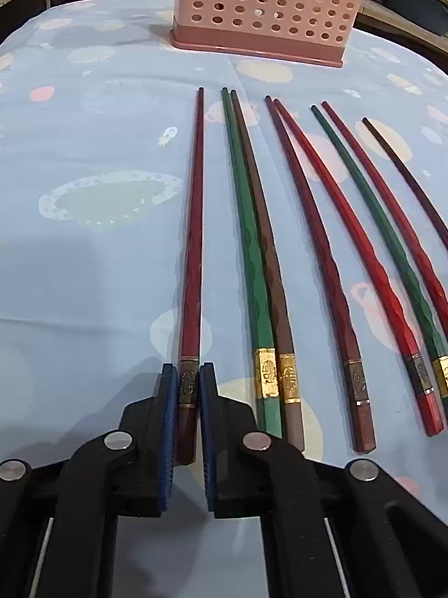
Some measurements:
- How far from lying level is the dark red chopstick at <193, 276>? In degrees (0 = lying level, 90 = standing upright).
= 0°.
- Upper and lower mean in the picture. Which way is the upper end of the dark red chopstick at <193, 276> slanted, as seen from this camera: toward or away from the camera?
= Away.
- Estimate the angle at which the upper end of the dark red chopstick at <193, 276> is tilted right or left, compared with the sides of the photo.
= Right by 3°.
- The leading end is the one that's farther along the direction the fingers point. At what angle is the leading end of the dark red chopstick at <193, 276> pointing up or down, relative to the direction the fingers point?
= Up by 44°.
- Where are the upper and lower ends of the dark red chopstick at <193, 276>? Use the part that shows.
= <200, 88> and <184, 464>
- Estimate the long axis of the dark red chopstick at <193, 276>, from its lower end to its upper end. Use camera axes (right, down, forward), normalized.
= [-0.01, -0.88, 0.47]
